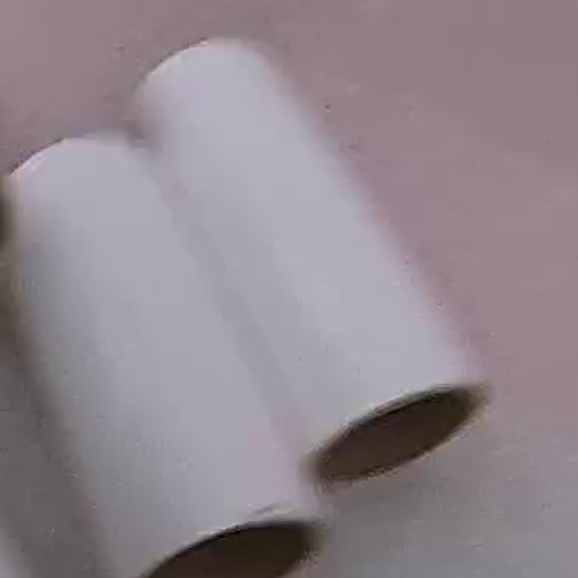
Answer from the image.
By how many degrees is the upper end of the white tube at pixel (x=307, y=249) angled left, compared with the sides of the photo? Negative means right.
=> 29
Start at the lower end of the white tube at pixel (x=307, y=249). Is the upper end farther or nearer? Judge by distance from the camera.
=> Farther.
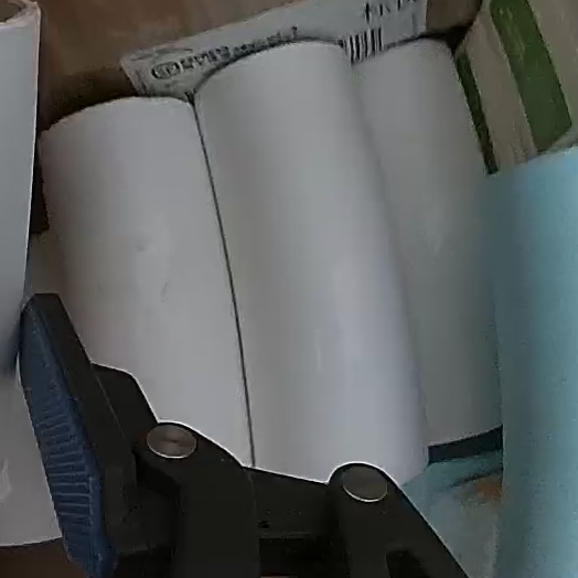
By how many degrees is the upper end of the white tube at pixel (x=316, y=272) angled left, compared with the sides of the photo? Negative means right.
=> 11
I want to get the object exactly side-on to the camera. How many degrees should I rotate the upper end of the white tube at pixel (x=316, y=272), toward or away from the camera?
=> Turn it toward the camera by 5°.
